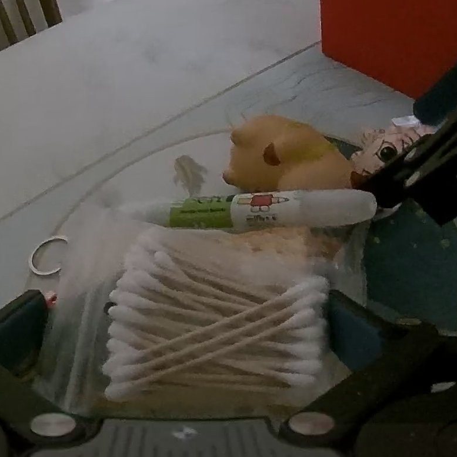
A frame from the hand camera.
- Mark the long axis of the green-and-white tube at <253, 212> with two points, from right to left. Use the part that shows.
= <377, 206> and <129, 216>
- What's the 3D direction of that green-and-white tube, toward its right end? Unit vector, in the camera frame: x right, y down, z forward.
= [0.92, -0.02, -0.38]
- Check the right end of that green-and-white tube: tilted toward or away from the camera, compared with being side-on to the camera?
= Toward the camera.
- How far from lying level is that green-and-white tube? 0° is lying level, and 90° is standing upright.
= 12 deg.
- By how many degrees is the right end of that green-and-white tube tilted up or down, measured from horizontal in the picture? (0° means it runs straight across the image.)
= 2 deg up.
